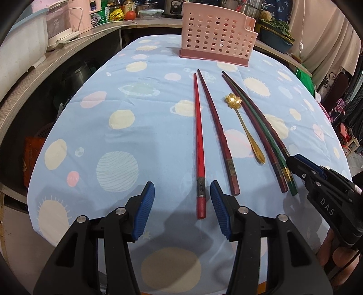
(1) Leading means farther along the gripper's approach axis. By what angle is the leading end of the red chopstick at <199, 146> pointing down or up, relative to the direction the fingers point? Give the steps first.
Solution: Ends: upper <194, 73>; lower <201, 219>
Axis, lower to upper (right, down, forward): (0.03, -0.85, 0.53)
Fingers: (-0.01, -0.27, 0.96)
Result: 42 degrees up
